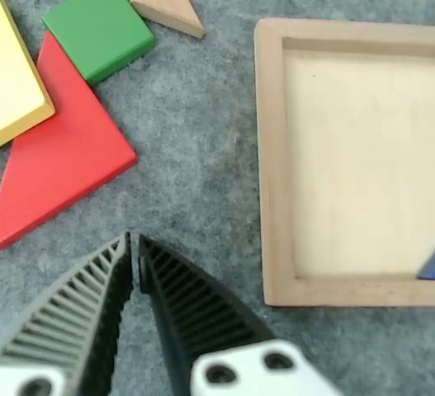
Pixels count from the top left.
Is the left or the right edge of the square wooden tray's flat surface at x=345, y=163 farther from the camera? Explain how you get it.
Normal (right, down, forward): x=0.20, y=-0.20, z=-0.96
Result: Right
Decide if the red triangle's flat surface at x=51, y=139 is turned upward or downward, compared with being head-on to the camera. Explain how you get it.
Normal (right, down, forward): x=0.14, y=-0.22, z=-0.97
Result: Up
